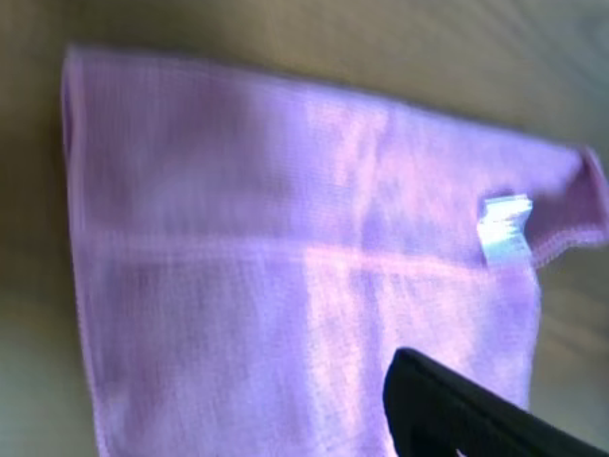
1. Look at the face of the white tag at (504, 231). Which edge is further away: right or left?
right
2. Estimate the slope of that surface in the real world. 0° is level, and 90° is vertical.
2°
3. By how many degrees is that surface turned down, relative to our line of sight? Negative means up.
8
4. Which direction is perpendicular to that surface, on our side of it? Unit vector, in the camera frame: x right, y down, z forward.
(0.64, 0.07, -0.77)
